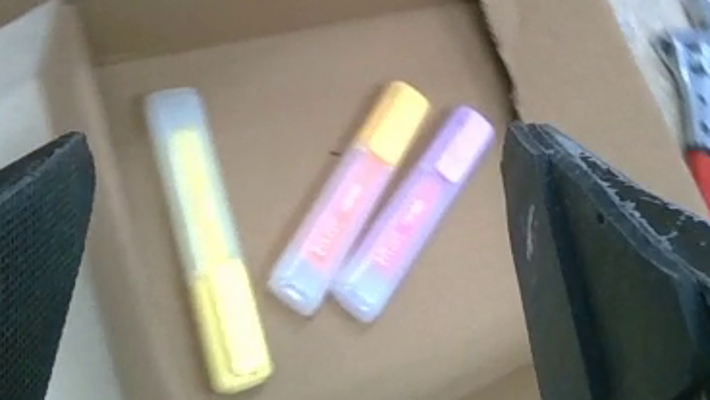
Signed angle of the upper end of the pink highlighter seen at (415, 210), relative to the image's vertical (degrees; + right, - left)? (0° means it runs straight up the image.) 33
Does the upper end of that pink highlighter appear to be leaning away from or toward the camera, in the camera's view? away from the camera
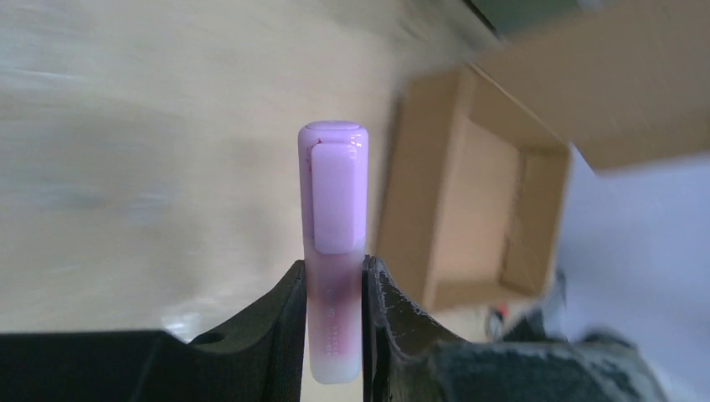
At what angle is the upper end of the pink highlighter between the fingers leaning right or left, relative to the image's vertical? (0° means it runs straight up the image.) left by 1°
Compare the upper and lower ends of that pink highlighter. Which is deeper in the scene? the lower end
